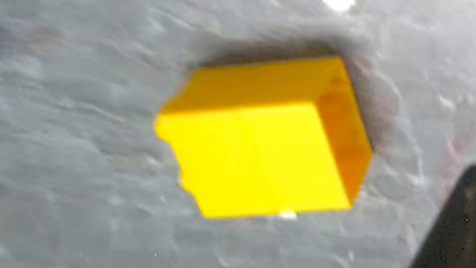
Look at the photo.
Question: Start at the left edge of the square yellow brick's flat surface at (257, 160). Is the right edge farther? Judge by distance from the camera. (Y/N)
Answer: N

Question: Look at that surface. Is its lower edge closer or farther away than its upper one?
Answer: farther away

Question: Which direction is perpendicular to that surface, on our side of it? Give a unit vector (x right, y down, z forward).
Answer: (-0.42, 0.65, -0.63)

